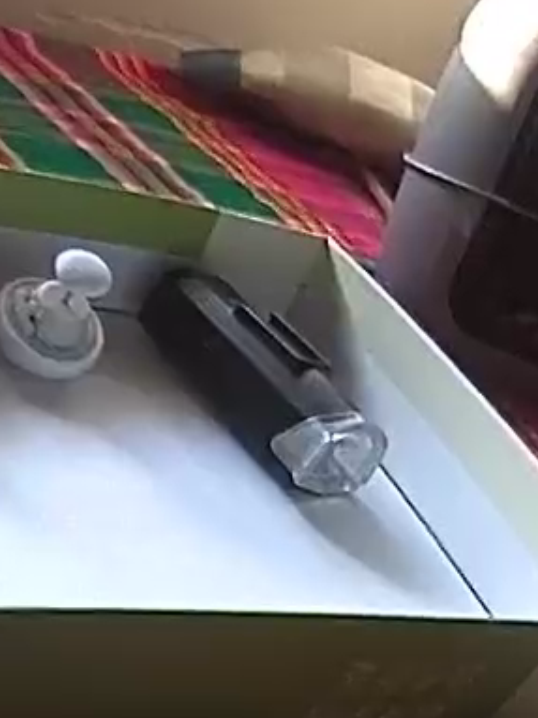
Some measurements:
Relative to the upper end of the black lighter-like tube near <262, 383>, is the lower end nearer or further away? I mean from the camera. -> nearer
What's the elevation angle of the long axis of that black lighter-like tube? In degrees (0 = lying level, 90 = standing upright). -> 4°
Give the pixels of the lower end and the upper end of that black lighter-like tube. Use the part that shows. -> <359, 492> and <162, 278>
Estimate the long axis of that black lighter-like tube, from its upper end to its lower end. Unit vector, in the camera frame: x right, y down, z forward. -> (0.59, 0.63, -0.52)
